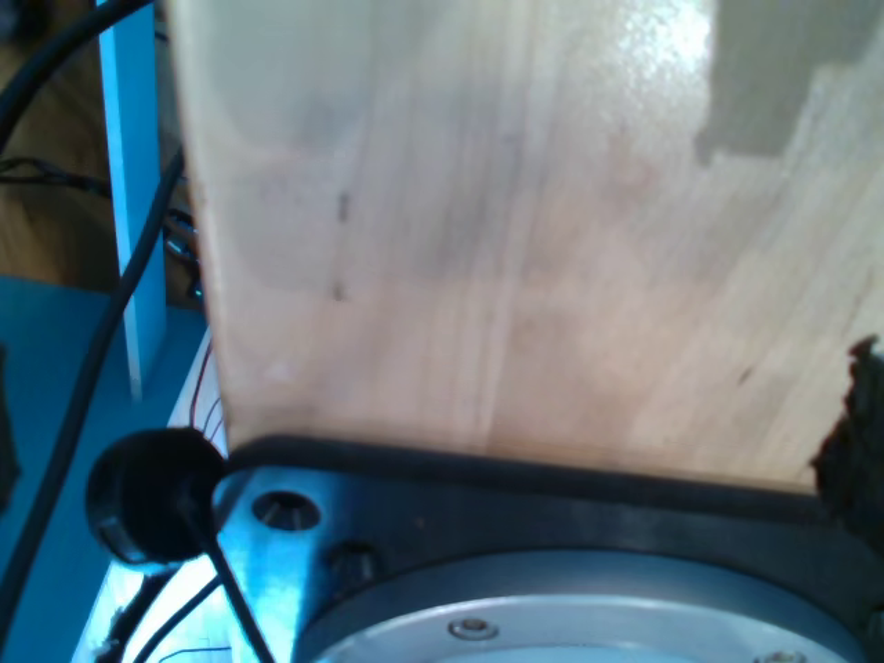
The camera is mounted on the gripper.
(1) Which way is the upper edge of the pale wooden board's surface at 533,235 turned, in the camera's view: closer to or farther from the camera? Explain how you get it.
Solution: Normal (right, down, forward): (-0.06, 0.67, -0.74)
Result: closer
